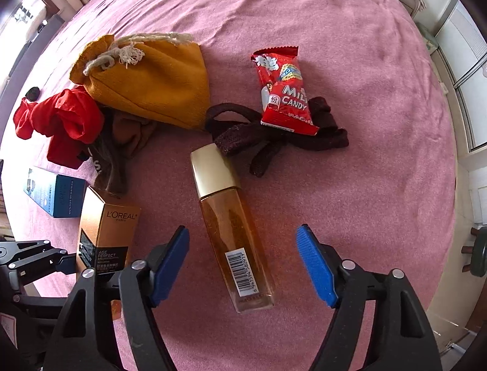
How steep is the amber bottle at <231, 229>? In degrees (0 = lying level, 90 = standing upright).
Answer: 4°
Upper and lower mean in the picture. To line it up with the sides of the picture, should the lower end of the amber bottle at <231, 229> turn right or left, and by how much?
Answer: Turn it 18° left
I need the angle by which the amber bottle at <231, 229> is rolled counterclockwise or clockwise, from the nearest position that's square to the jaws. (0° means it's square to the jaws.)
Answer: 22° counterclockwise
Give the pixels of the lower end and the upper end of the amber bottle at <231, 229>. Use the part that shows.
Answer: <260, 310> and <205, 145>
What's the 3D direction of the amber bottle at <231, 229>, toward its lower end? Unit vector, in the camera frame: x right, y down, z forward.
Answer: x=0.32, y=0.92, z=-0.24
